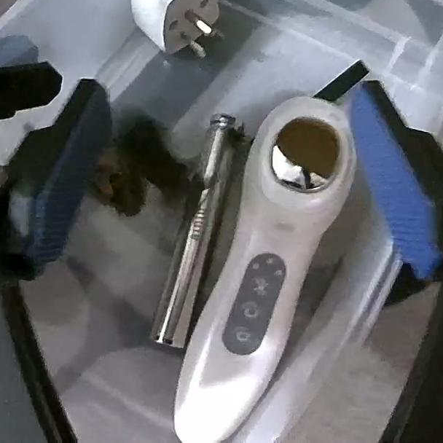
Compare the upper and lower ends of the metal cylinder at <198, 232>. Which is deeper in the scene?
Upper
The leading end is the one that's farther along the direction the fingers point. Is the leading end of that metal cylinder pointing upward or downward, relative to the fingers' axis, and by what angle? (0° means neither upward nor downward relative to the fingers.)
33° up
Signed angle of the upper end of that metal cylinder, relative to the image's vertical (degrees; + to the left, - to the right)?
-16
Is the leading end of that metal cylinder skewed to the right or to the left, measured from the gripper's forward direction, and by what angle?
16° right
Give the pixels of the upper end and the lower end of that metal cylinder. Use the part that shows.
<231, 115> and <163, 345>
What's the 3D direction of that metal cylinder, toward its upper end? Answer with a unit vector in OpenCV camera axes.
x=0.25, y=-0.95, z=0.18
